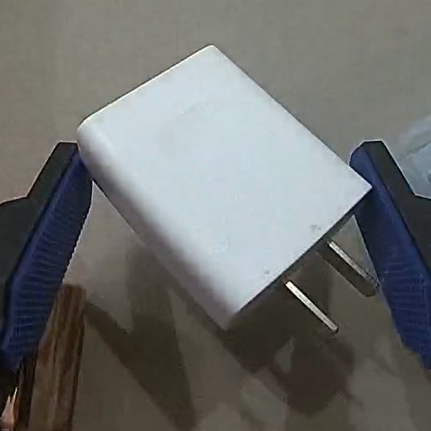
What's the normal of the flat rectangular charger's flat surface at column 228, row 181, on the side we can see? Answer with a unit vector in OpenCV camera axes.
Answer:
[0.13, -0.42, -0.90]
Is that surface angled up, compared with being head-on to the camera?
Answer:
yes
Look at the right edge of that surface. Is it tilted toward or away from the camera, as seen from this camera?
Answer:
away
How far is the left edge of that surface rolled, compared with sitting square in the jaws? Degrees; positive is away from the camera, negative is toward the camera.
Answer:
-7
